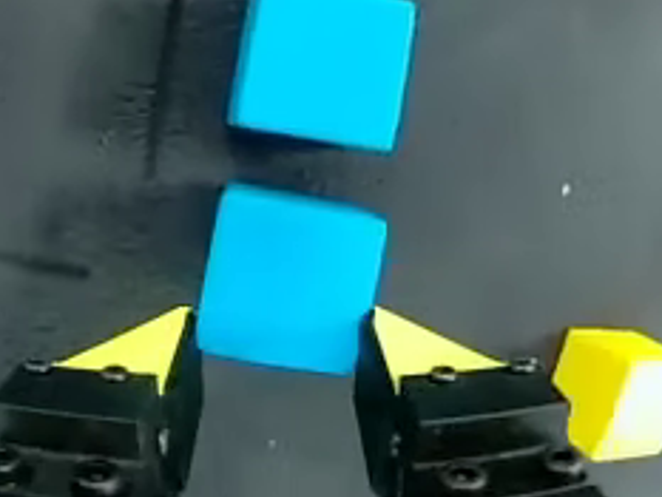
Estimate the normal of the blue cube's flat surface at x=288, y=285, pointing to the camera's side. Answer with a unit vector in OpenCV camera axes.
[0.17, 0.11, -0.98]
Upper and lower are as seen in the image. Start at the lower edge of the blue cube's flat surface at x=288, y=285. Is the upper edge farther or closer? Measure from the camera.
closer
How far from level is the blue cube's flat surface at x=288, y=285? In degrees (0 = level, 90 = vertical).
8°
